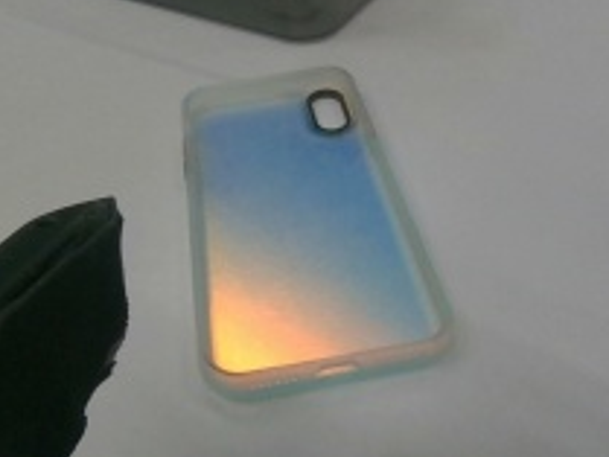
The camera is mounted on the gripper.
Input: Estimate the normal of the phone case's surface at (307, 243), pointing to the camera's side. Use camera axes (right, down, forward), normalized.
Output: x=-0.05, y=-0.69, z=-0.72
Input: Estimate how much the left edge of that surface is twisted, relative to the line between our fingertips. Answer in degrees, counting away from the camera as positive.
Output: 2
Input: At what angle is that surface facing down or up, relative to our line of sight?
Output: up by 42 degrees
